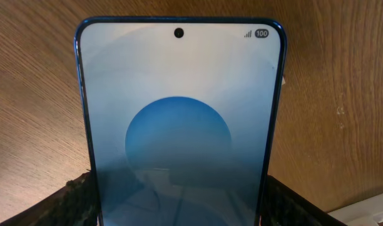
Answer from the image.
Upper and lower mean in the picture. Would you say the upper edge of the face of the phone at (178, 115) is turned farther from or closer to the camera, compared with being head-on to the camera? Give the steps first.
Normal (right, down, forward): [0.01, 0.28, -0.96]
Result: closer to the camera
